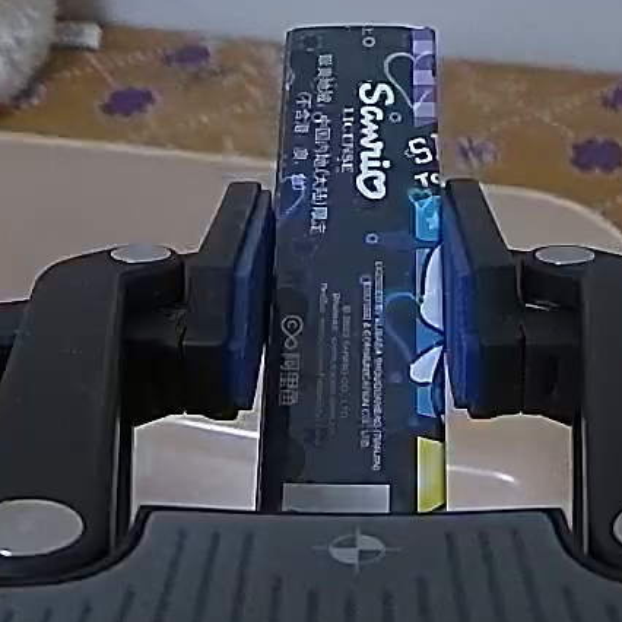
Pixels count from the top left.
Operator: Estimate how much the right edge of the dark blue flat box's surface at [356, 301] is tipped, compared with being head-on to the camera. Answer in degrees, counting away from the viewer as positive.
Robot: -3
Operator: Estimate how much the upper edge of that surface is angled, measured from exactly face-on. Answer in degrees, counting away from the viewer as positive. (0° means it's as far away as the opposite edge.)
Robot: 30
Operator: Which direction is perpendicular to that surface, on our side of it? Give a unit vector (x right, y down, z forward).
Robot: x=-0.08, y=-0.49, z=-0.87
